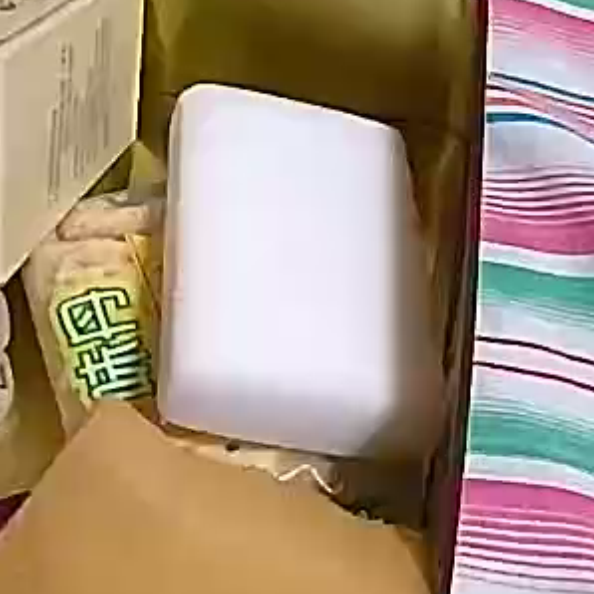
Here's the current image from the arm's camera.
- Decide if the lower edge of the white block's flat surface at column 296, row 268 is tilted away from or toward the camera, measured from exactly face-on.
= Toward.
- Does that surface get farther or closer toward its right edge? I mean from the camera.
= Farther.
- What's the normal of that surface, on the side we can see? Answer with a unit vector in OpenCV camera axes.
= [0.25, -0.67, -0.70]
